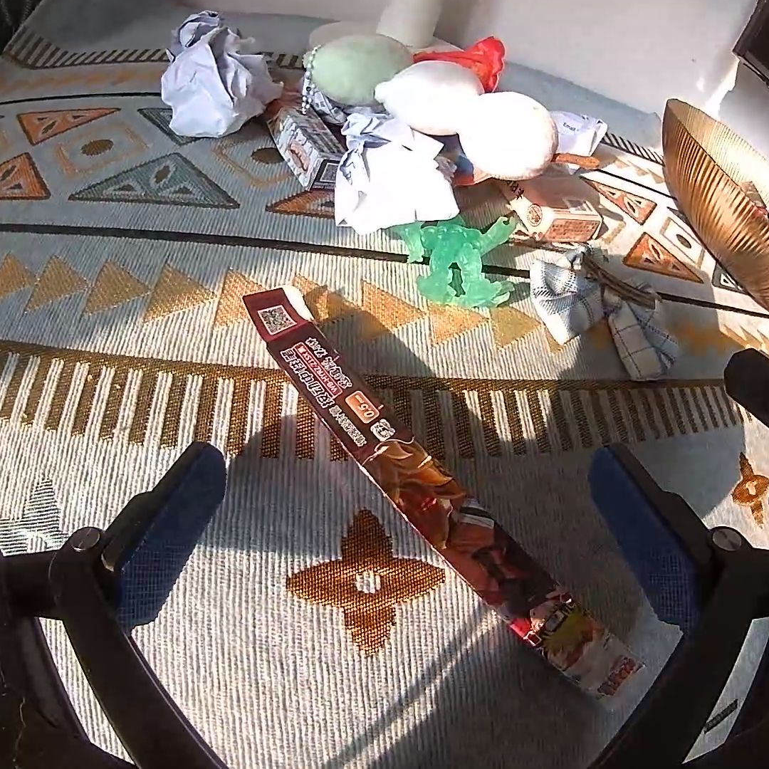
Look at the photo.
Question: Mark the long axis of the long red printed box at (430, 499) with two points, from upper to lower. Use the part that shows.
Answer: (253, 290) and (624, 684)

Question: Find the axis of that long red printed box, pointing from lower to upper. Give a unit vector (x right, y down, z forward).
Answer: (-0.65, -0.72, 0.26)

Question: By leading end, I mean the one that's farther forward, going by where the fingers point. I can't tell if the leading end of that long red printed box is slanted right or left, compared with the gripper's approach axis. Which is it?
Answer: left

